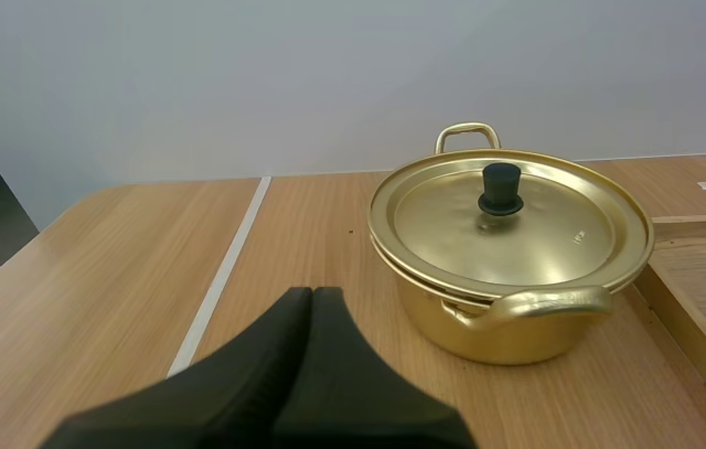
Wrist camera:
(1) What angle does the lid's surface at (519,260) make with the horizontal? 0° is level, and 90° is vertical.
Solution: 2 degrees.
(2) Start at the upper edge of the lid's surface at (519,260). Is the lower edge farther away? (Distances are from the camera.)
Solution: Nope.
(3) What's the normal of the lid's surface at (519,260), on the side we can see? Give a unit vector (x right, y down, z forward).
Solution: (-0.10, -0.84, -0.54)
